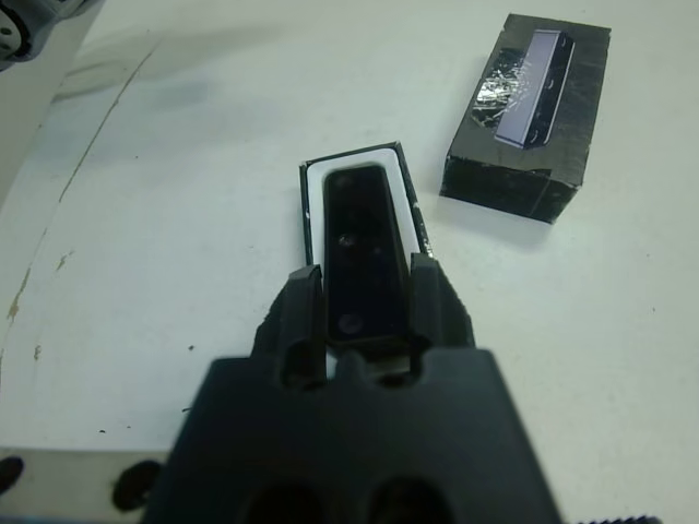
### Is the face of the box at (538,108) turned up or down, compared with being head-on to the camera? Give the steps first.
Normal (right, down, forward): (-0.17, -0.46, -0.87)
Result: Up.

